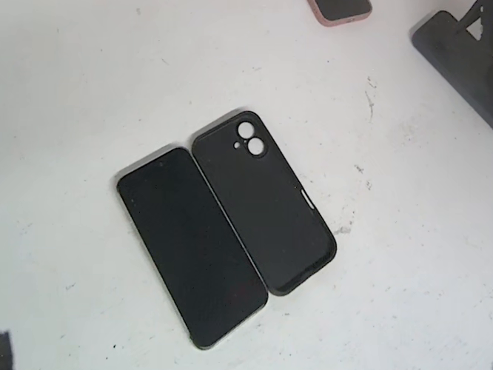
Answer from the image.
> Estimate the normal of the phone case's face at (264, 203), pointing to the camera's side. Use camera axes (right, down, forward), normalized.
x=0.23, y=-0.34, z=-0.91
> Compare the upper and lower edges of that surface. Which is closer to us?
The lower edge.
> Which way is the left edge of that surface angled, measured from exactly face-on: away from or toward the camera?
Toward the camera.
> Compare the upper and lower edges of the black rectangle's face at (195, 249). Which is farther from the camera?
The upper edge.
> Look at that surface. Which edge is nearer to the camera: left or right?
The left edge.
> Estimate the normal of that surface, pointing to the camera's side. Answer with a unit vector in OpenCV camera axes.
x=0.23, y=-0.32, z=-0.92
